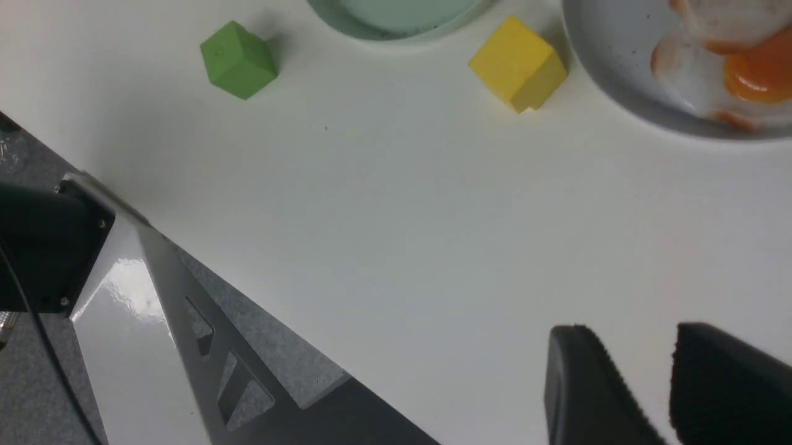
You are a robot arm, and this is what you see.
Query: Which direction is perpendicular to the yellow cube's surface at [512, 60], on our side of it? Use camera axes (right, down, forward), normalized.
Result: (-0.47, -0.14, -0.87)
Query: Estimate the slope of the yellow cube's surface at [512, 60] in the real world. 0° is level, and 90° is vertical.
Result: 1 degree
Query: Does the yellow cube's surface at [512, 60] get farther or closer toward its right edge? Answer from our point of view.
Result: Closer
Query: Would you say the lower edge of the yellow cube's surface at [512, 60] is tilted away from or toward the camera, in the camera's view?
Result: Toward
